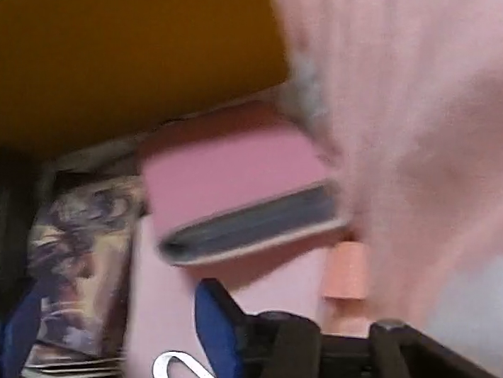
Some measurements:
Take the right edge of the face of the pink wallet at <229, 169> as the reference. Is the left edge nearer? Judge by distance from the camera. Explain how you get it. Normal (right, down, forward): [-0.24, -0.78, -0.58]
Result: no
